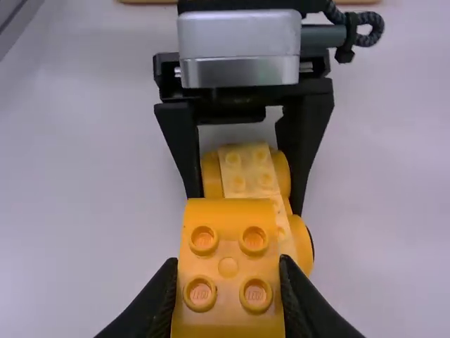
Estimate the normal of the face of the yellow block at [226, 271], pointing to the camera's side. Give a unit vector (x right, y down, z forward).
x=0.01, y=-0.58, z=-0.81

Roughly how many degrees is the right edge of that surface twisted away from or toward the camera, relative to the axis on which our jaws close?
1° away

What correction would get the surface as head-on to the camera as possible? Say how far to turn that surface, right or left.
Turn it 1° left

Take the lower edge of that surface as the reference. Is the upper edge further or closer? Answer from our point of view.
Further

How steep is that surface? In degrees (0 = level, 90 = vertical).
1°

